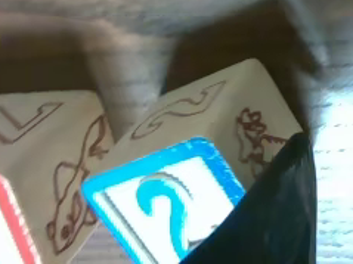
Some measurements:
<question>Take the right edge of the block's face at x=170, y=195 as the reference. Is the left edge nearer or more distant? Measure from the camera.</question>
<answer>more distant</answer>
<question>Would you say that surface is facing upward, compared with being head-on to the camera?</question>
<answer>no</answer>
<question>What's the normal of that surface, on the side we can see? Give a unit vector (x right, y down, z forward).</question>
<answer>(-0.44, 0.48, -0.76)</answer>
